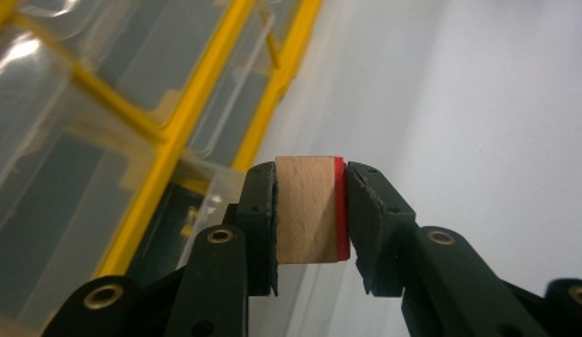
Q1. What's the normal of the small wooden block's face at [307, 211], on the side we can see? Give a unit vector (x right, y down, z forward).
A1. [0.04, -0.15, -0.99]

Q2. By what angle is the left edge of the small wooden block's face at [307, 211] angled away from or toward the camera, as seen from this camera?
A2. 5° toward

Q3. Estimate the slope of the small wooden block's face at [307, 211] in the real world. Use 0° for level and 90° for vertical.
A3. 15°

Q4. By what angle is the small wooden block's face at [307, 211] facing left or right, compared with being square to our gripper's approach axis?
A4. 1° right

